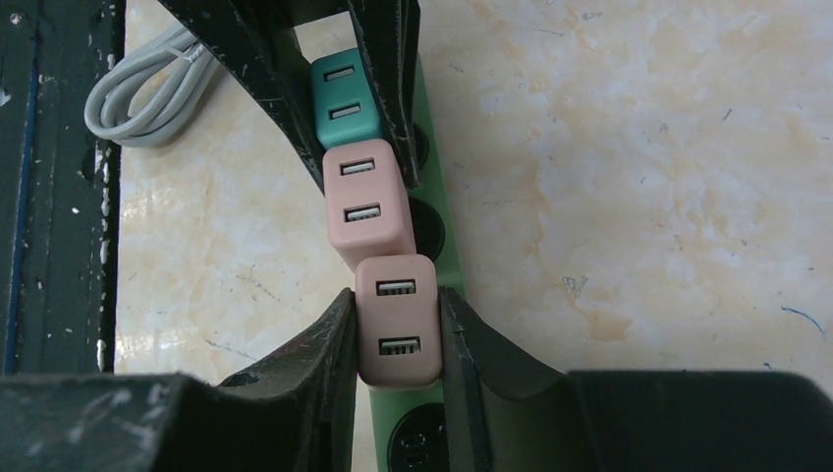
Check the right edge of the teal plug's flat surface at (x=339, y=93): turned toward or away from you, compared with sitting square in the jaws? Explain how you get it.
Normal (right, down, forward): [-0.16, -0.33, -0.93]
Line between the fingertips: [1.00, 0.01, 0.01]
Result: toward
